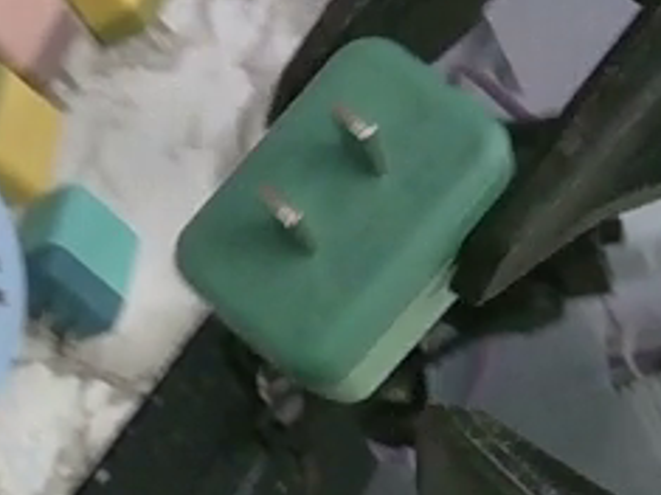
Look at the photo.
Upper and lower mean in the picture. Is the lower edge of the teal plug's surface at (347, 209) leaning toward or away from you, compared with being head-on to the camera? Toward me.
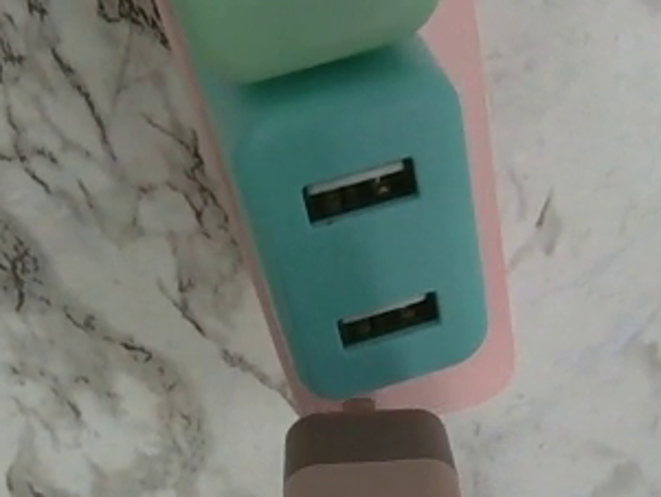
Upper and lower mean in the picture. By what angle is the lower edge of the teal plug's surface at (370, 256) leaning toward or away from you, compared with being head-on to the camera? Away from me by 31°.
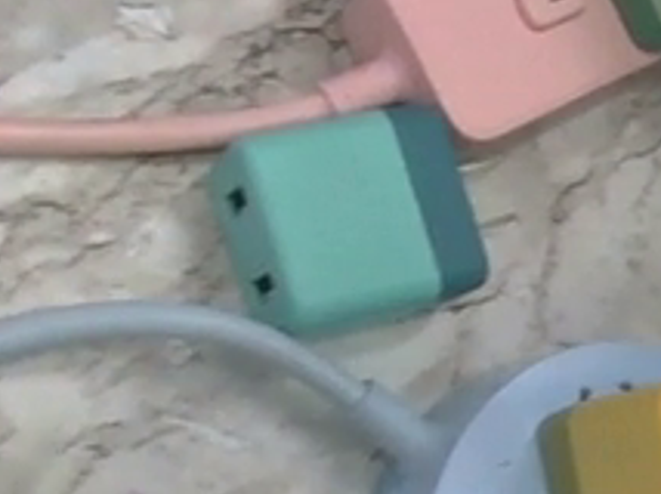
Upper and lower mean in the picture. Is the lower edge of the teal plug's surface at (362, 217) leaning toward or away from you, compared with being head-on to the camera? Toward me.
